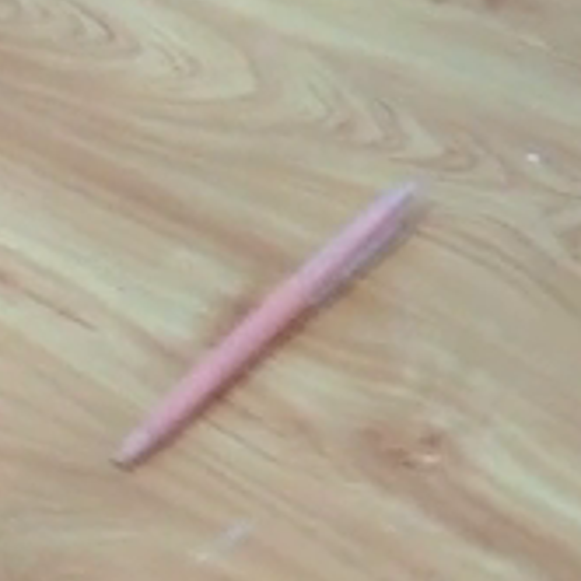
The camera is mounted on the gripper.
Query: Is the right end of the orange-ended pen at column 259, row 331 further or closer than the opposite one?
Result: further
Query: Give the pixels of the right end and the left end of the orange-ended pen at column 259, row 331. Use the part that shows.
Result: column 414, row 190 and column 116, row 463
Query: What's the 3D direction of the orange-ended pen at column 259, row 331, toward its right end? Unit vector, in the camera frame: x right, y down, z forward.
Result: [0.68, -0.61, 0.40]
